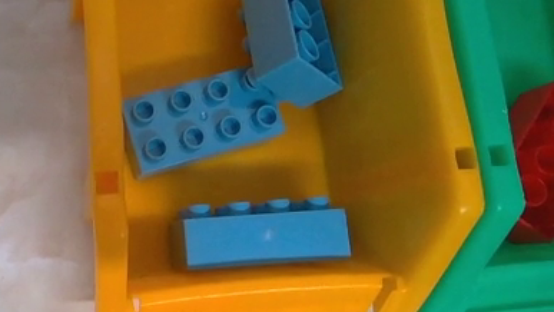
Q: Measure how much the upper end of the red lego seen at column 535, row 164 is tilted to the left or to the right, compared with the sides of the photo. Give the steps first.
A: Ends: upper column 530, row 85; lower column 541, row 244
Result: 4 deg left
